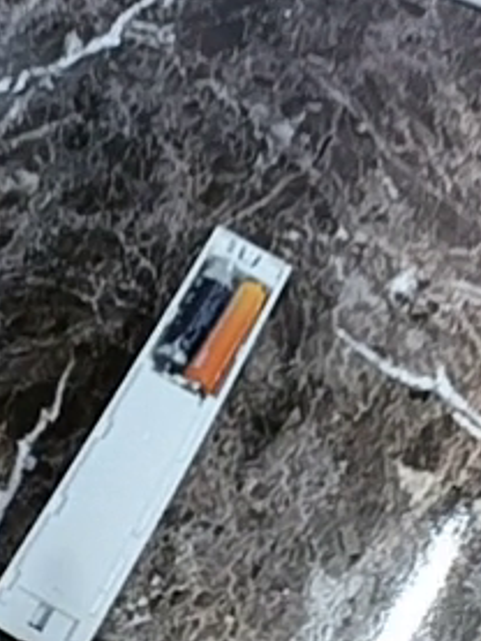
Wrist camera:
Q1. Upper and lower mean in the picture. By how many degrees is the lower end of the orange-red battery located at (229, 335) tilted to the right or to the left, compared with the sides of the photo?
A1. 31 degrees left

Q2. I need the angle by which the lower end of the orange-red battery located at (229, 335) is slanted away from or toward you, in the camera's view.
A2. 32 degrees toward

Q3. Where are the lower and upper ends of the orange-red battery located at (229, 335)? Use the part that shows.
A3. (197, 387) and (260, 283)

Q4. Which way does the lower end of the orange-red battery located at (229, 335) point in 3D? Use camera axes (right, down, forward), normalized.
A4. x=-0.43, y=0.71, z=-0.55

